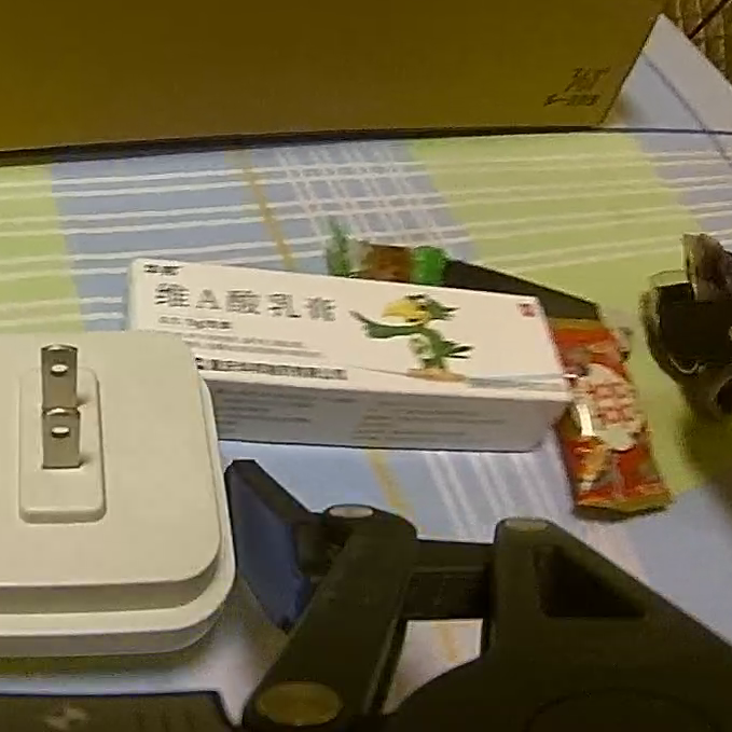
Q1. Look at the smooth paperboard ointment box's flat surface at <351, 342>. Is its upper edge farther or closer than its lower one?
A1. Farther.

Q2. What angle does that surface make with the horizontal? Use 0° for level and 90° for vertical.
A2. 2°.

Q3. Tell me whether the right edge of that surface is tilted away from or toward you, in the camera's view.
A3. Away.

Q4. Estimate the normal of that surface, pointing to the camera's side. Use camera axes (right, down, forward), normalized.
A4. x=0.34, y=-0.57, z=-0.74

